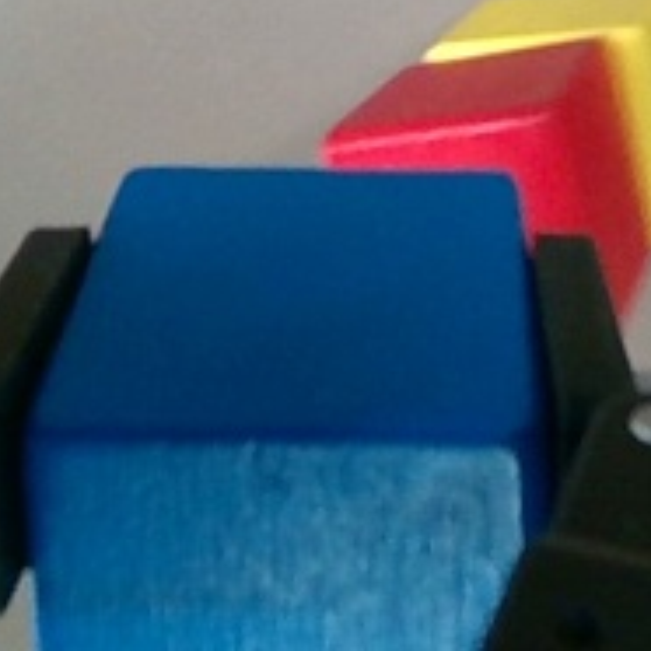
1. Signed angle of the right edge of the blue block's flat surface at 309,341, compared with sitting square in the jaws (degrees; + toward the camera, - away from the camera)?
1
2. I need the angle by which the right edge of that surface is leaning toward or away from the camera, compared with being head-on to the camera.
5° toward.
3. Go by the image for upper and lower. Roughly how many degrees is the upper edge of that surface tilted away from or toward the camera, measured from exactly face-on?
51° away.
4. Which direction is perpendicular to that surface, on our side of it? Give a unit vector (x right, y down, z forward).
x=-0.05, y=-0.78, z=-0.62
